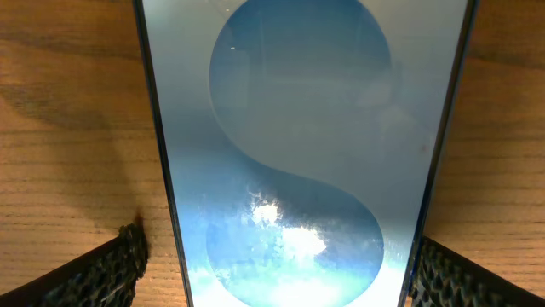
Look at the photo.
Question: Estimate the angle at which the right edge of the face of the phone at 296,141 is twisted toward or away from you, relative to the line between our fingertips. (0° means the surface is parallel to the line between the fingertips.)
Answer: 2 deg toward

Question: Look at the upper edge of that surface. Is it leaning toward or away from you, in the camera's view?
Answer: Toward

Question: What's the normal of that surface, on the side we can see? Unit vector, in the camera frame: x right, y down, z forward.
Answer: x=-0.04, y=0.36, z=-0.93

